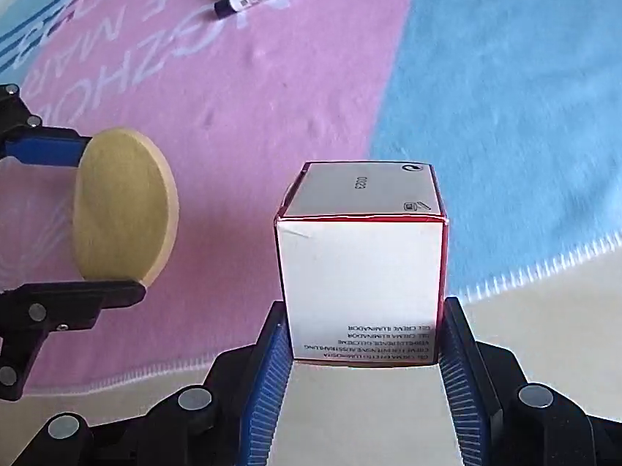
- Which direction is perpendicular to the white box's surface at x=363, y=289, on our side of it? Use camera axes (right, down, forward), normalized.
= x=-0.17, y=0.44, z=-0.88
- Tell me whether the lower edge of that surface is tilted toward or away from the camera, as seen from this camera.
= away from the camera
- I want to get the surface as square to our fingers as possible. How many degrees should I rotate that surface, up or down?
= turn it 8° up
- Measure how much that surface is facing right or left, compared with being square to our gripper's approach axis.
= 4° left
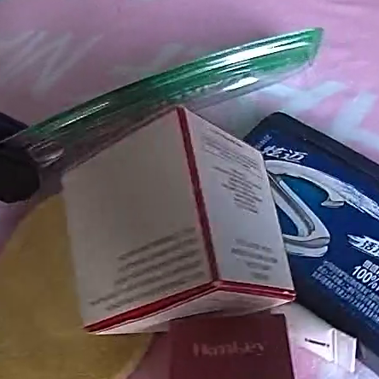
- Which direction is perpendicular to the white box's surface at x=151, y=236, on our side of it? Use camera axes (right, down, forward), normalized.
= x=-0.44, y=-0.38, z=-0.81
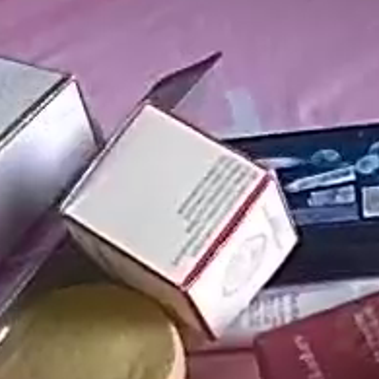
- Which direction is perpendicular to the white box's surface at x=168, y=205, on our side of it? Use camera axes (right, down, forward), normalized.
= x=-0.21, y=-0.43, z=-0.88
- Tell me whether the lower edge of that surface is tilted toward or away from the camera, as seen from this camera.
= toward the camera
